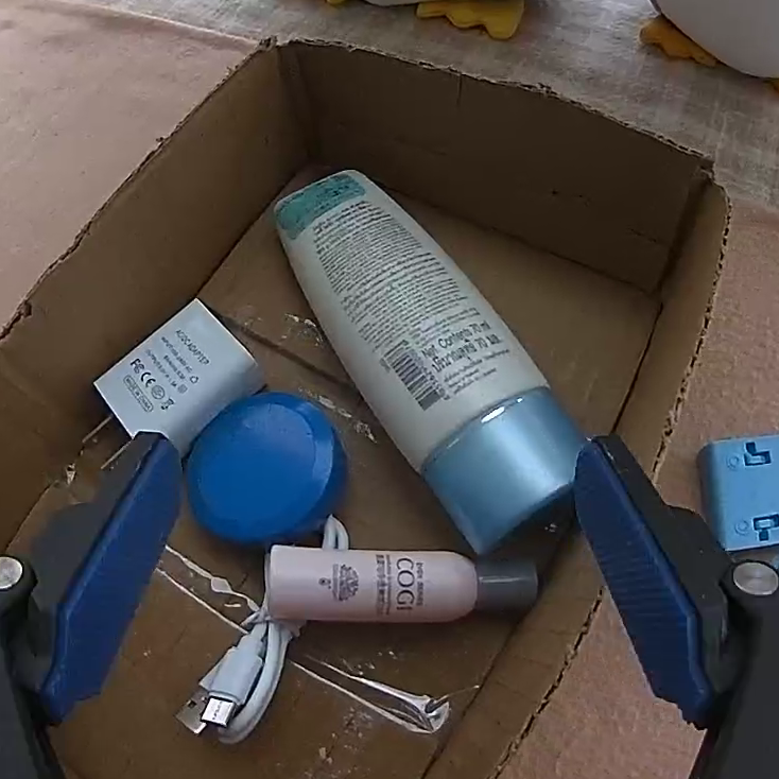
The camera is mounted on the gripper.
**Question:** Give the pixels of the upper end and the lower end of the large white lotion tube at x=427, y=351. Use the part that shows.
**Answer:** x=309, y=179 and x=544, y=522

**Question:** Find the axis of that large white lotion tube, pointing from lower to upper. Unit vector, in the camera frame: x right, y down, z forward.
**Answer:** [-0.47, -0.76, 0.45]

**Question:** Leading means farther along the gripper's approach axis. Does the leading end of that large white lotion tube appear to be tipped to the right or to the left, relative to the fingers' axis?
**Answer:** left

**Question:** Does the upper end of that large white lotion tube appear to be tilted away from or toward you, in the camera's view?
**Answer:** away

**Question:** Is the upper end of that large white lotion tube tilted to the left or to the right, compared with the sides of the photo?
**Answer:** left

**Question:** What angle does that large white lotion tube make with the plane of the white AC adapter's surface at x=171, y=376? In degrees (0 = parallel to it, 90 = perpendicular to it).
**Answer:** 3 degrees

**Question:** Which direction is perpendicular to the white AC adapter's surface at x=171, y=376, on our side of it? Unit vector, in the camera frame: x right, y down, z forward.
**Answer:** [-0.08, -0.41, -0.91]

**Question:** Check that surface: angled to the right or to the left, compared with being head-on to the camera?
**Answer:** left

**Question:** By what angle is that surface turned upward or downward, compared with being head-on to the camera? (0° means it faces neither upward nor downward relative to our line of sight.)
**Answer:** up by 28 degrees

